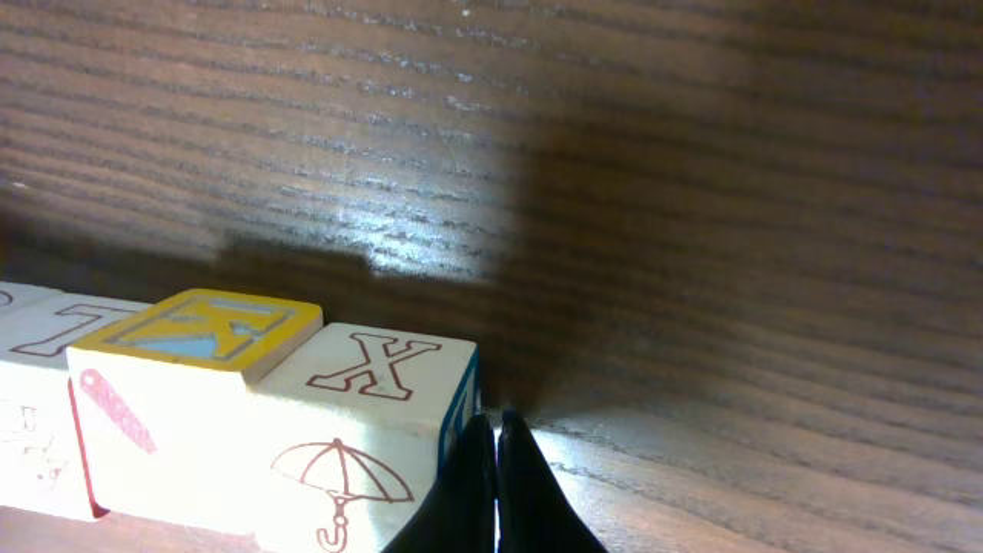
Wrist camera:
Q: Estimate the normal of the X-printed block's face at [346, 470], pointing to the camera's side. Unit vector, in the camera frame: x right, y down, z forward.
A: (-0.15, 0.28, -0.95)
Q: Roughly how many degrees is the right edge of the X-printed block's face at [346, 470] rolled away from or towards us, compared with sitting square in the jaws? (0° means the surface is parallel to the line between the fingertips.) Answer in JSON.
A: {"direction": "towards", "degrees": 9}
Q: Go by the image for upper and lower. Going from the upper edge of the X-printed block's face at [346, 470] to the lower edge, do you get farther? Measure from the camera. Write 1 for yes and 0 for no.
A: 1
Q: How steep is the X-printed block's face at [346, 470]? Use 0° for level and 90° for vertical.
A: 1 deg.
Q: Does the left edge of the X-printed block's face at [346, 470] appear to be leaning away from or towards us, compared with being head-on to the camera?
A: Away.
